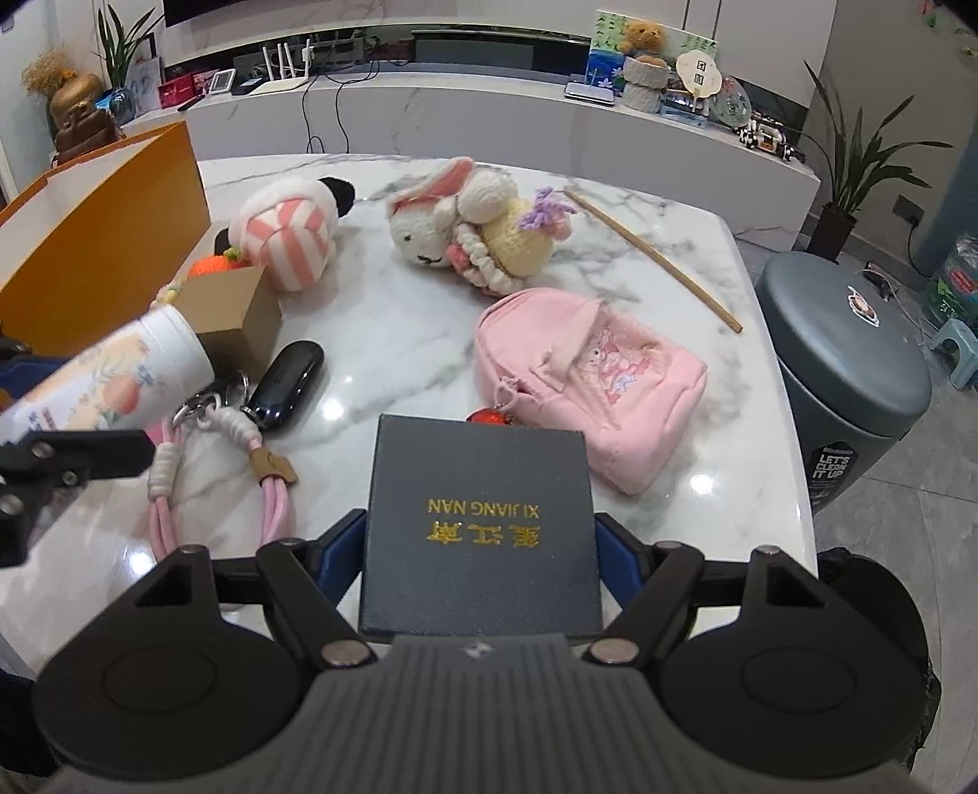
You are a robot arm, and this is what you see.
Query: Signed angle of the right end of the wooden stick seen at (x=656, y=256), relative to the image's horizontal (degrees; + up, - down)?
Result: -38
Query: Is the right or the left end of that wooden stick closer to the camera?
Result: right
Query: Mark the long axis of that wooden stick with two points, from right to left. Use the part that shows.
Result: (x=742, y=330) and (x=563, y=189)
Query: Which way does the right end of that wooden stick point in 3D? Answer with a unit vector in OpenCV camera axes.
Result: x=0.49, y=0.69, z=-0.53
